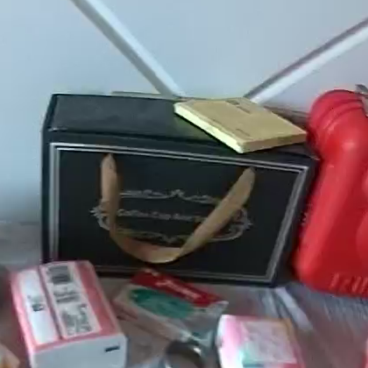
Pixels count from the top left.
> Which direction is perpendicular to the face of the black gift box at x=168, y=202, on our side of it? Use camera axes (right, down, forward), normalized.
[0.09, 0.51, -0.86]
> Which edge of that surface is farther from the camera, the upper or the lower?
Lower
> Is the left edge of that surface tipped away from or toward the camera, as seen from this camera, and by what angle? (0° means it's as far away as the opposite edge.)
Toward by 4°
